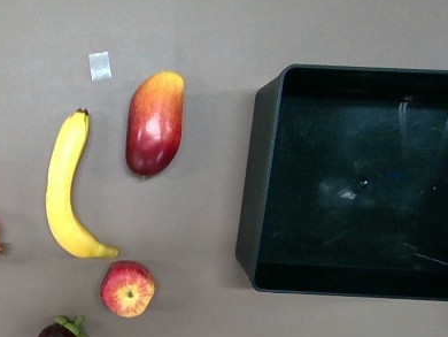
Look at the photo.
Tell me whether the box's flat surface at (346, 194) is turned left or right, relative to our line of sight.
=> Right.
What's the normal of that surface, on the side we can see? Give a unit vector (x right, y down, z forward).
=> x=0.26, y=0.06, z=-0.96
